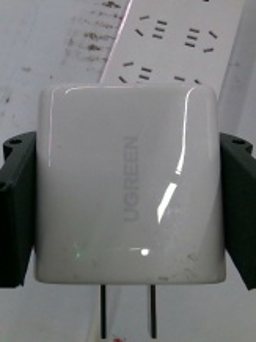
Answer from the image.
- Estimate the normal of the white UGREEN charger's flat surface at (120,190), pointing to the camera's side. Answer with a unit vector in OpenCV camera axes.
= [0.05, -0.15, -0.99]
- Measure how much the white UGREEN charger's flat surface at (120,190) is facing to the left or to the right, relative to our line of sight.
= 1 degree right.
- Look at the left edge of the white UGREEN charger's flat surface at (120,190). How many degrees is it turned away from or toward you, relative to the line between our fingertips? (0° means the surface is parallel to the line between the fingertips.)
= 3 degrees away.
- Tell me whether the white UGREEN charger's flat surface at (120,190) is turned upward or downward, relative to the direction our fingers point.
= Up.
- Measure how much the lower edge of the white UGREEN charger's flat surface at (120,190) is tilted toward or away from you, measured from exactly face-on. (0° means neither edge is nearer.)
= 5 degrees toward.
